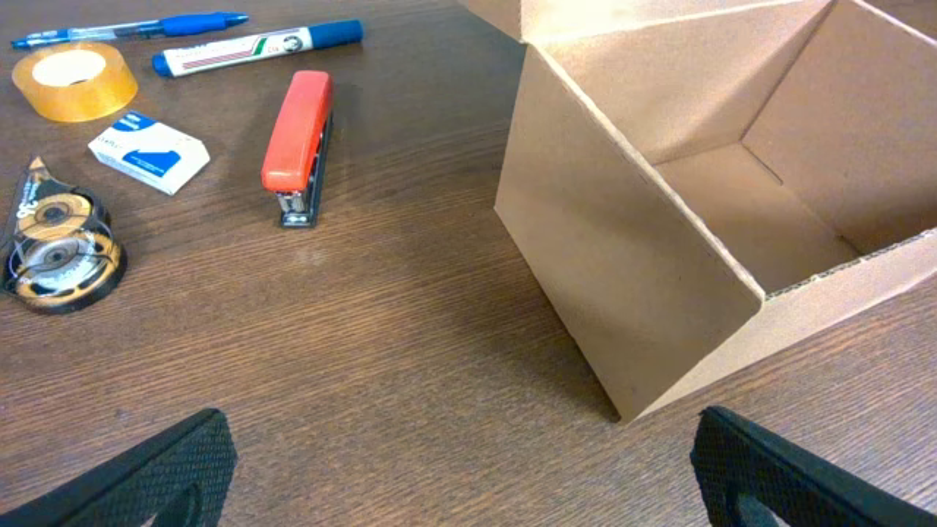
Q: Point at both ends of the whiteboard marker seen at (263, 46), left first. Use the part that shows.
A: (153, 65) and (362, 29)
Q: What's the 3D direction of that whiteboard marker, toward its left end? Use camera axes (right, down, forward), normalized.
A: x=-0.88, y=0.33, z=-0.35
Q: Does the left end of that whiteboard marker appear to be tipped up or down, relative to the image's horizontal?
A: down
